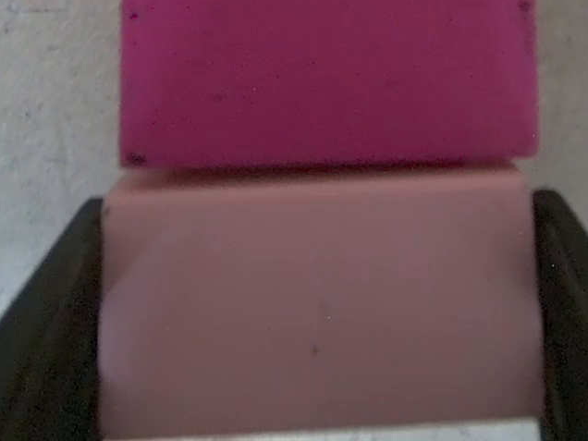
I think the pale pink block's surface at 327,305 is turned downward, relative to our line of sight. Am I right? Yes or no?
yes
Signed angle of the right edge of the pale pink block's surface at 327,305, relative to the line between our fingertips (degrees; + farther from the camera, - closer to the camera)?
2
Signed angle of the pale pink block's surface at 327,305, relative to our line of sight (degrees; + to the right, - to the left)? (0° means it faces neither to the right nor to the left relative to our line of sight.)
5
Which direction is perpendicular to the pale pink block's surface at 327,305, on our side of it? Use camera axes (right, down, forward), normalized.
x=0.03, y=0.22, z=-0.98
